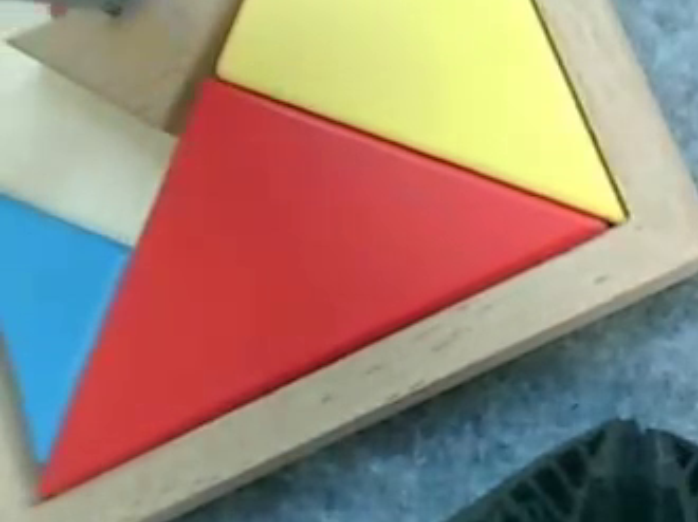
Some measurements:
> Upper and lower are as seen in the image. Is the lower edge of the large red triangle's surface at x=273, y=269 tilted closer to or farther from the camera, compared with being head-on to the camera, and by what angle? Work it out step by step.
Normal (right, down, forward): x=-0.48, y=-0.12, z=-0.87
Result: closer to the camera by 8 degrees
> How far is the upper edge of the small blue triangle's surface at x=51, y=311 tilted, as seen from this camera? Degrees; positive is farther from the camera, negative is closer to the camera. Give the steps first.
Normal (right, down, forward): x=-0.49, y=-0.14, z=-0.86
Result: 8
